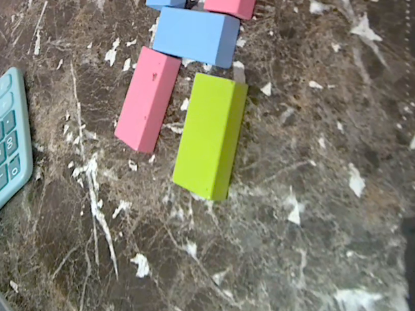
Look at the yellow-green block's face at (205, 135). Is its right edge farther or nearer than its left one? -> nearer
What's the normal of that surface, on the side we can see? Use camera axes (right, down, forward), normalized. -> (-0.63, -0.06, -0.77)
